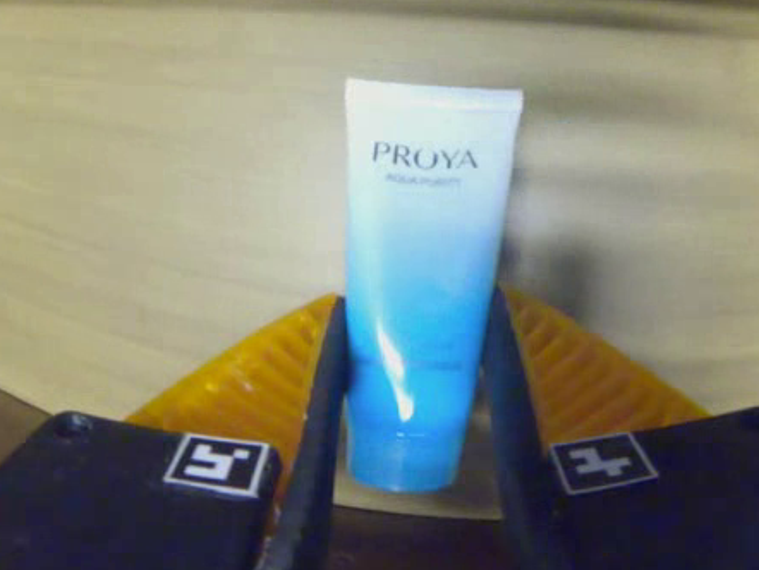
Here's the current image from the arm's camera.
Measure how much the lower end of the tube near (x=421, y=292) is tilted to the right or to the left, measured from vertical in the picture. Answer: left by 7 degrees
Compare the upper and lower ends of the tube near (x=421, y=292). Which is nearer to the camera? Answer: upper
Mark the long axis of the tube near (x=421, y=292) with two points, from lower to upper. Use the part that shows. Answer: (x=393, y=492) and (x=446, y=84)
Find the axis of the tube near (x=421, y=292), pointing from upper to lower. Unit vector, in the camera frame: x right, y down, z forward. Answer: x=-0.09, y=0.94, z=0.34
